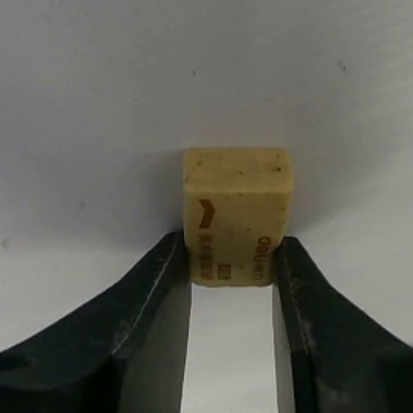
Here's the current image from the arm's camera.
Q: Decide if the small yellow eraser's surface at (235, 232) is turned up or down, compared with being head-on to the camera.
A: down
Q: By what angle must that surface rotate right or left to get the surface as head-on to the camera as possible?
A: turn it left by 3°
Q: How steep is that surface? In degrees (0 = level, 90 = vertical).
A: 2°
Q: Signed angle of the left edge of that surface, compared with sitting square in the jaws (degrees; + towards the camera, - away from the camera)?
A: 3
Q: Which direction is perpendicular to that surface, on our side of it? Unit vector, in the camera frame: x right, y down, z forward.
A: [0.00, 0.76, -0.65]
